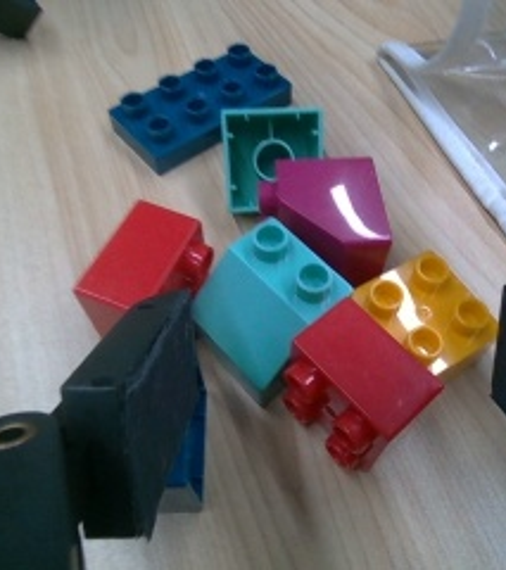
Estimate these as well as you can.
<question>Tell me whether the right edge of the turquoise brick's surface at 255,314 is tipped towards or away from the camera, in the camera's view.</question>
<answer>towards the camera</answer>
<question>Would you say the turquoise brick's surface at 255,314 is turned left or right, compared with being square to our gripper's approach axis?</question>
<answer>left</answer>
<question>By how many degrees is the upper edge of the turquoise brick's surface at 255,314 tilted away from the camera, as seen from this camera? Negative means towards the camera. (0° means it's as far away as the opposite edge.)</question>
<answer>-5</answer>
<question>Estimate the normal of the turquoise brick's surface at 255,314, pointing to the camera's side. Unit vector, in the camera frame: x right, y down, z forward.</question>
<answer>[-0.53, 0.03, -0.85]</answer>
